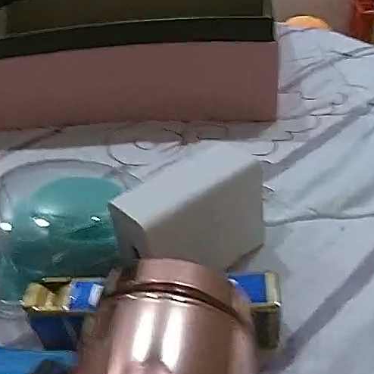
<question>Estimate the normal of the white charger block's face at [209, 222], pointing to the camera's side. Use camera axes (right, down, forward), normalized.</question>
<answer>[0.62, 0.22, -0.75]</answer>
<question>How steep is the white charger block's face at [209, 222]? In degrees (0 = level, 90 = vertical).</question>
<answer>80°.</answer>
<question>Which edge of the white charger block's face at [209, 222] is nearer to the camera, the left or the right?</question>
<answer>Left.</answer>
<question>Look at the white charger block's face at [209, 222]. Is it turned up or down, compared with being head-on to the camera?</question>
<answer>Down.</answer>
